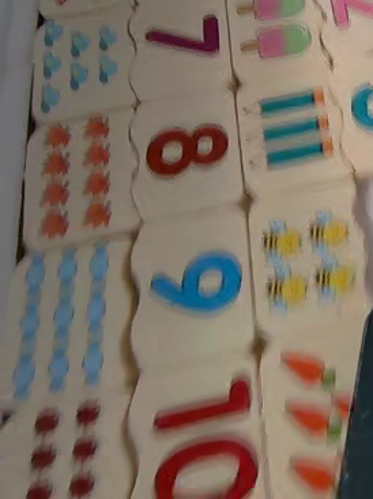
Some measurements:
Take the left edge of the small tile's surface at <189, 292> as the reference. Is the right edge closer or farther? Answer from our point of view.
Closer
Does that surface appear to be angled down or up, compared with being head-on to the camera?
Up
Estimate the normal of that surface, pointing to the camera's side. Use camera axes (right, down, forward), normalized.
x=-0.40, y=-0.28, z=-0.87
